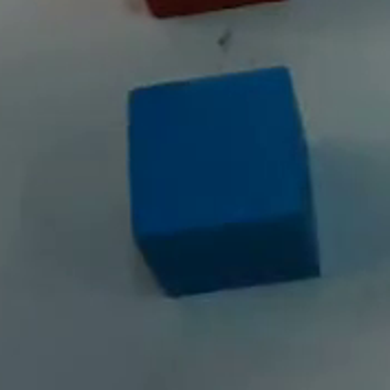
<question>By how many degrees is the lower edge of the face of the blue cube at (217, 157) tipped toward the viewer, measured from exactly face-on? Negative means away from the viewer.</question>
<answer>27</answer>
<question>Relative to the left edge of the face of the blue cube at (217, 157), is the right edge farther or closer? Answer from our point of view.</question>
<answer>Closer</answer>
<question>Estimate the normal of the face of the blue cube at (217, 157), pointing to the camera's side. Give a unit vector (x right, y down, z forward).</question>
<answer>x=-0.18, y=-0.42, z=-0.89</answer>
